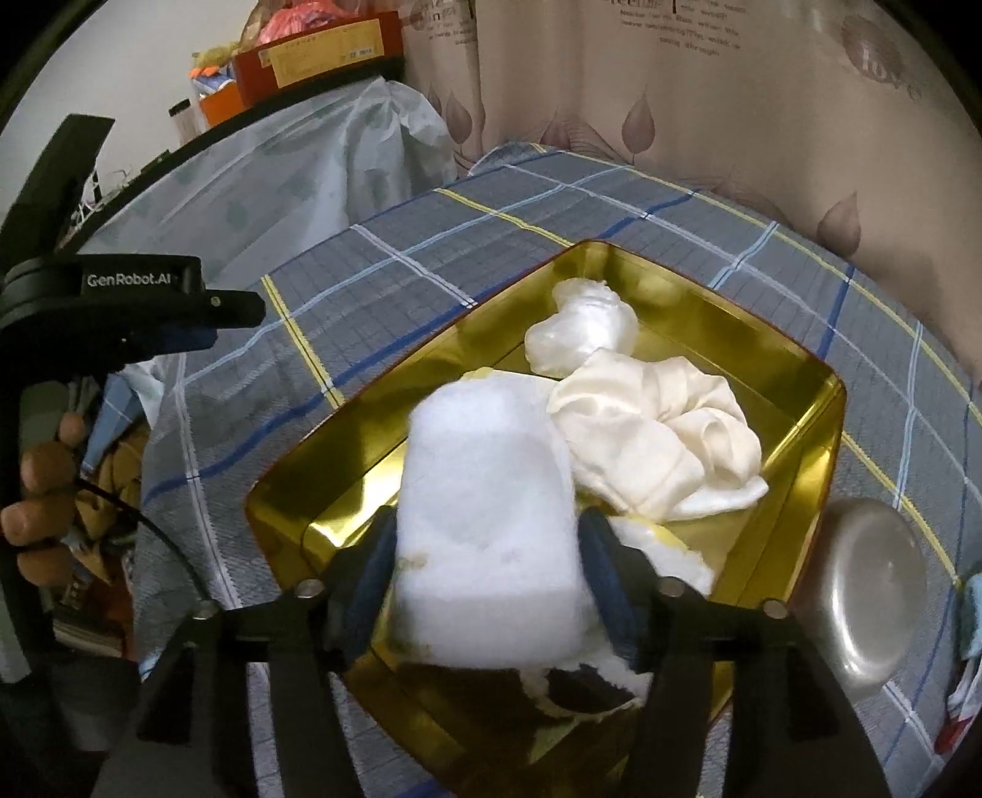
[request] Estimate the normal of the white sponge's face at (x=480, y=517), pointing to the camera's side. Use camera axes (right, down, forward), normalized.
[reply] (-0.07, -0.60, -0.80)
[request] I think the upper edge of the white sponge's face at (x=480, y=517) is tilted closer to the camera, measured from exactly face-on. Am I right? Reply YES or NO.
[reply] NO
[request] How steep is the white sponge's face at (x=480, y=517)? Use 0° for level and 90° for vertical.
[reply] 2 degrees
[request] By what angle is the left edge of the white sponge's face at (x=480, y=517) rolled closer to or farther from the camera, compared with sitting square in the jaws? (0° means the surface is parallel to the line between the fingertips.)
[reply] farther by 5 degrees
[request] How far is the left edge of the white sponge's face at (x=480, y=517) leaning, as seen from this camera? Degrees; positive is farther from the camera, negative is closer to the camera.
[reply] 6
